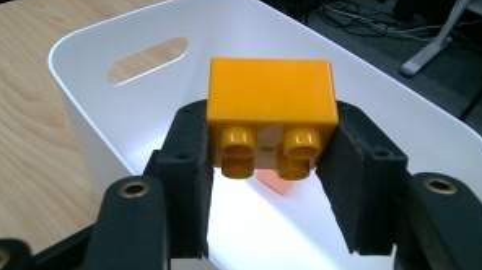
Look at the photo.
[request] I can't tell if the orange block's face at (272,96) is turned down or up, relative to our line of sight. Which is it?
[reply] up
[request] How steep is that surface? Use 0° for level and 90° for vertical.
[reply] 12 deg
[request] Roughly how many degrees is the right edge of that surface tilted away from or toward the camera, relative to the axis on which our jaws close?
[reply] 0 deg
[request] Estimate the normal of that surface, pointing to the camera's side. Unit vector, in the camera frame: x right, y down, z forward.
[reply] x=0.01, y=-0.51, z=-0.86
